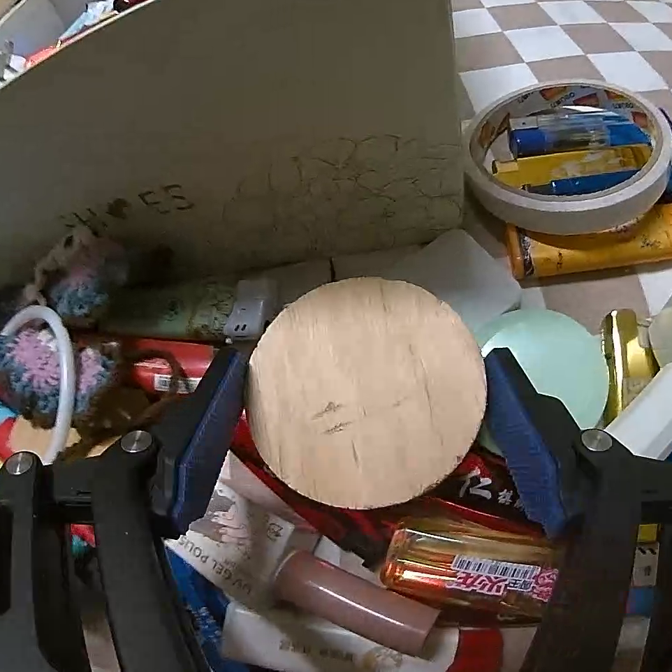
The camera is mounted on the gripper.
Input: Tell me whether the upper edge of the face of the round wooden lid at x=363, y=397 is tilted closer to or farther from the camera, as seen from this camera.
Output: farther
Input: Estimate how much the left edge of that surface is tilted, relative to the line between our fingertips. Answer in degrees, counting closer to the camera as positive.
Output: -9
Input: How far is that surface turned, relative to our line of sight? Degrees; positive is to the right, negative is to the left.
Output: -9
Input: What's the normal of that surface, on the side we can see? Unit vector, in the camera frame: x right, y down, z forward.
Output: (-0.21, -0.37, -0.90)
